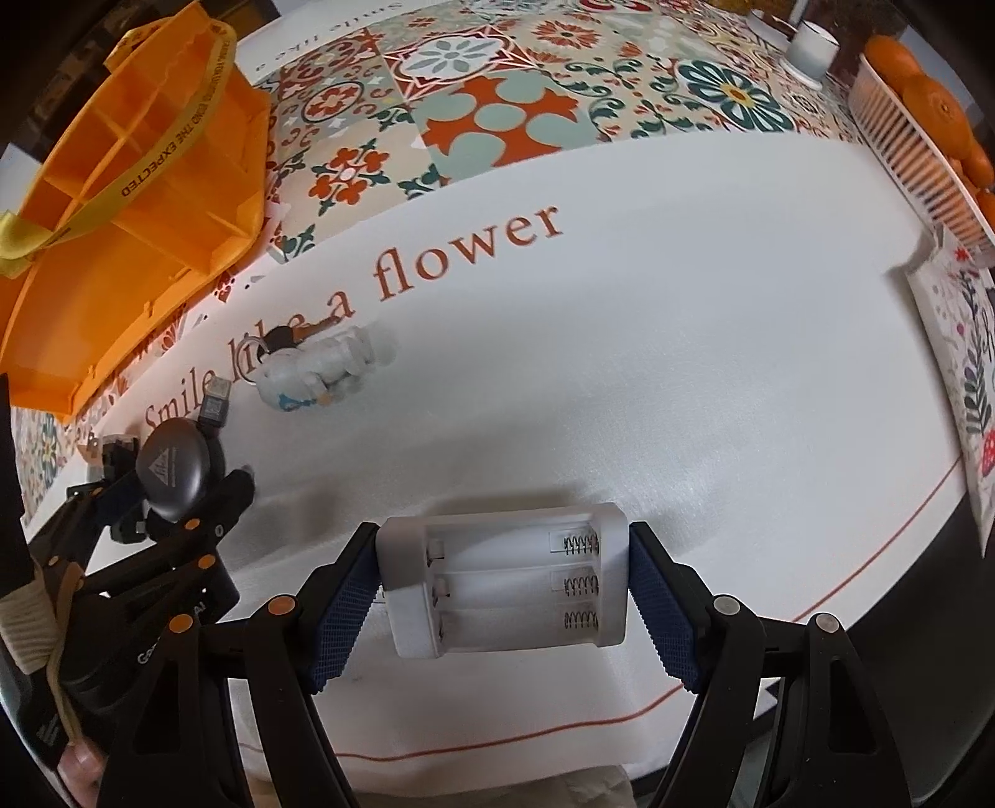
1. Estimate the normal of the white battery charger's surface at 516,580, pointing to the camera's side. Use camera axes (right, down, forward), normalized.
x=-0.04, y=-0.12, z=-0.99
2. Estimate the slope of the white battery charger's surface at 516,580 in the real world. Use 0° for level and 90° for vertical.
3 deg
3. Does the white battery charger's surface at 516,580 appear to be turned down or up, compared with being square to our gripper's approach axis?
up
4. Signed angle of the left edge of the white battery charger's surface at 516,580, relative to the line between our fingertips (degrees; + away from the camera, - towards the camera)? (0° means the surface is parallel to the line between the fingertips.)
2
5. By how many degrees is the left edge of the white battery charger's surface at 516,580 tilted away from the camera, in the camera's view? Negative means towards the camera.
0
